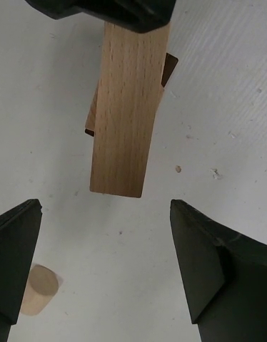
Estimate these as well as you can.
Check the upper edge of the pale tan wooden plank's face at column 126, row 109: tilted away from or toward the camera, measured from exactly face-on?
toward

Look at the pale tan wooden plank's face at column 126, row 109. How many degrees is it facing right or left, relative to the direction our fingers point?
5° left

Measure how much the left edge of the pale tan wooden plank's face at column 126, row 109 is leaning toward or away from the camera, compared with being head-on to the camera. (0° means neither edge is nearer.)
2° away

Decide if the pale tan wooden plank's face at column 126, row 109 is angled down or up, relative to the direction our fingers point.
up

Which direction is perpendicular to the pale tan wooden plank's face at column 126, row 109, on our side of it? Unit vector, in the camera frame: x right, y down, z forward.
(-0.01, 0.38, -0.92)

